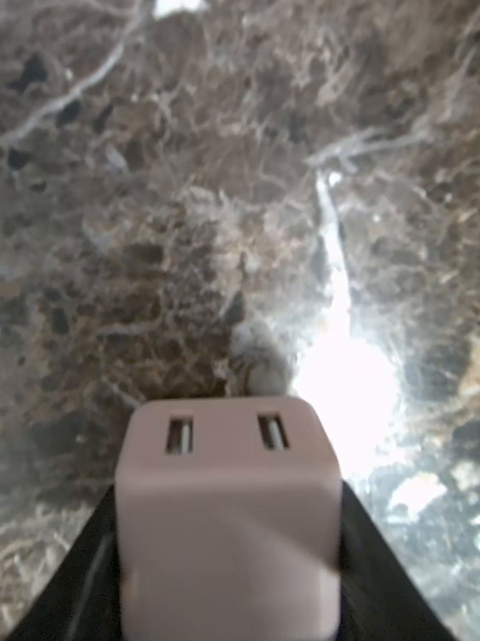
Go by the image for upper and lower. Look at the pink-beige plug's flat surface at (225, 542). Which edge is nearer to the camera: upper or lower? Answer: upper
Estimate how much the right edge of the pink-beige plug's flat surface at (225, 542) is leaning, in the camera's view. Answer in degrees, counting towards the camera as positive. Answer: -7
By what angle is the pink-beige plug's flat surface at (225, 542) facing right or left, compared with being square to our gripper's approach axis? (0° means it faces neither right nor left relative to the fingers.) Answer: 5° right
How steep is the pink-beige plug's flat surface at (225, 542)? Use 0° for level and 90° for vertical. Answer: 8°
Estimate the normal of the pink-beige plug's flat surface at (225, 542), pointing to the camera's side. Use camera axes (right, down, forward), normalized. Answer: [0.13, 0.25, -0.96]
